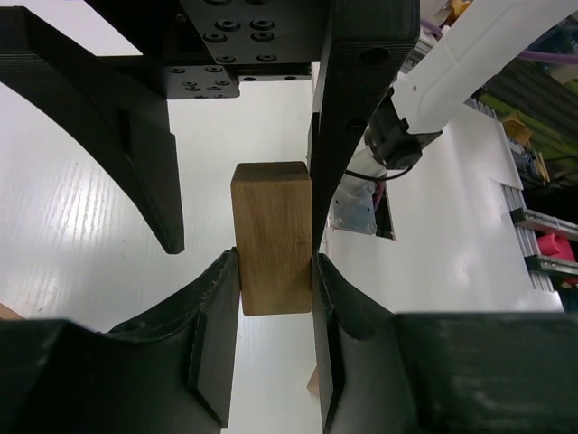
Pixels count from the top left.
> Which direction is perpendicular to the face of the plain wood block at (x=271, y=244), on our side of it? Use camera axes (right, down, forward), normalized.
(0.06, 0.38, -0.92)
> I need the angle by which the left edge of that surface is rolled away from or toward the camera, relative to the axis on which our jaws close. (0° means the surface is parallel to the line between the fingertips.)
4 degrees toward
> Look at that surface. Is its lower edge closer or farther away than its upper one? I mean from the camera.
farther away
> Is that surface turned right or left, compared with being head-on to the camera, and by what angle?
1 degree right
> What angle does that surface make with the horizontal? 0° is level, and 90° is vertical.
52 degrees
